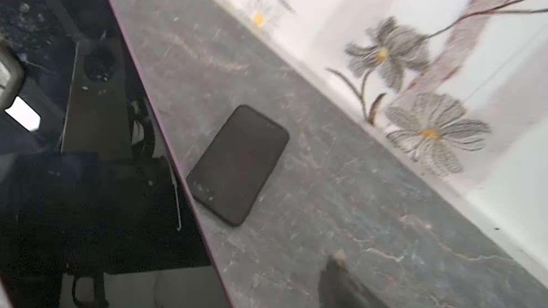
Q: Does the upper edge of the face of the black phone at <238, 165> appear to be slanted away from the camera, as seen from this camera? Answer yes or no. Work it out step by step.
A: Normal (right, down, forward): [0.35, -0.54, -0.77]
Result: Yes
